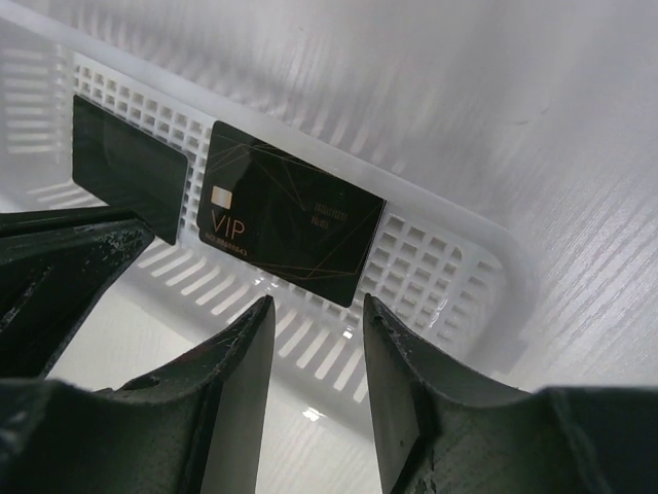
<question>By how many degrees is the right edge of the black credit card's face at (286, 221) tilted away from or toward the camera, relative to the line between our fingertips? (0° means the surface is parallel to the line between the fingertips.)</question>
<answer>25 degrees toward the camera.</answer>
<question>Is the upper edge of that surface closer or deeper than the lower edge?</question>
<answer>Closer.</answer>
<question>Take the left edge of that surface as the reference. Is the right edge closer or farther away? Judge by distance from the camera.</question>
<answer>Closer.</answer>
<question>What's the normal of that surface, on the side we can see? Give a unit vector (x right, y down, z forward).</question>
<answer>x=-0.42, y=0.27, z=-0.87</answer>
